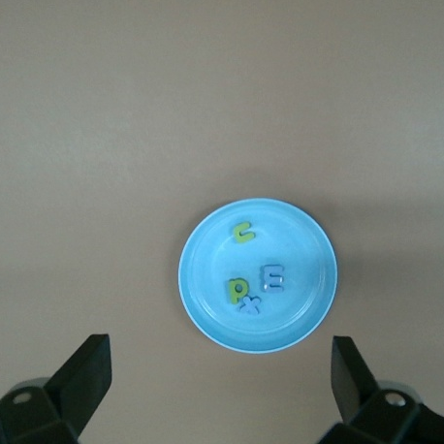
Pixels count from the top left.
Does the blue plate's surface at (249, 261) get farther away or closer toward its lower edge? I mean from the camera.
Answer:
farther away
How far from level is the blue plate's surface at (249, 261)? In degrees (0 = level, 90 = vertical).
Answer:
1 degree
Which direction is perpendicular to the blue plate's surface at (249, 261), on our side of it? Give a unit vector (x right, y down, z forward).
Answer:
x=-0.01, y=0.11, z=-0.99
